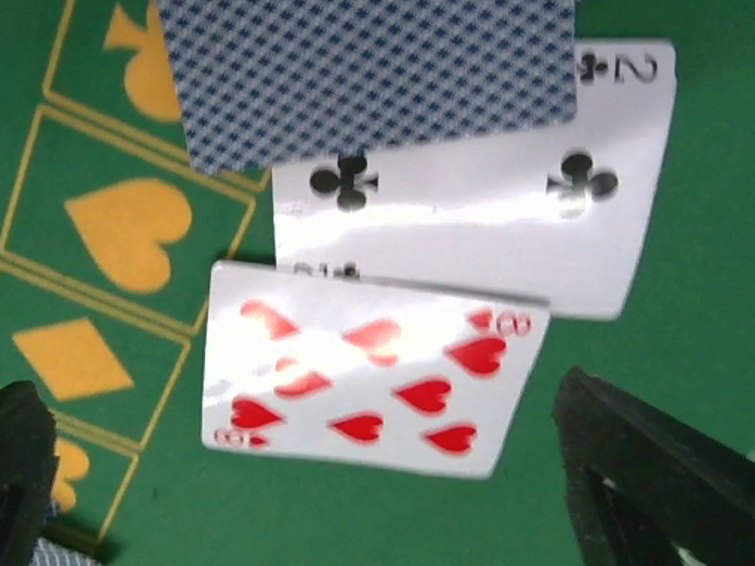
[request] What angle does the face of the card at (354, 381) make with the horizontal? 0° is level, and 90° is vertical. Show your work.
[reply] Normal (right, down, forward): [0.05, 0.51, -0.86]
Up: [0.06, 0.49, -0.87]
Result: 2°
